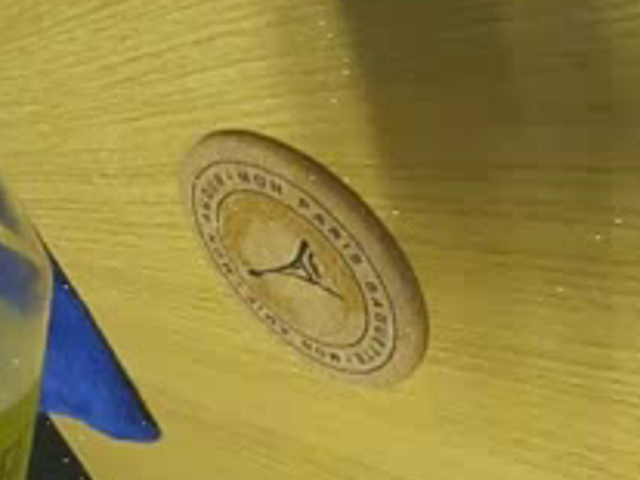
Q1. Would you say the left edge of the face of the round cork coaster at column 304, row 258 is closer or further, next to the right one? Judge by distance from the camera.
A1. Further.

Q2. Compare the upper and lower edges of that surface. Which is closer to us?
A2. Upper.

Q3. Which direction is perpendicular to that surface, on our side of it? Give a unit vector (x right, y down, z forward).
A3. x=-0.61, y=0.59, z=-0.53

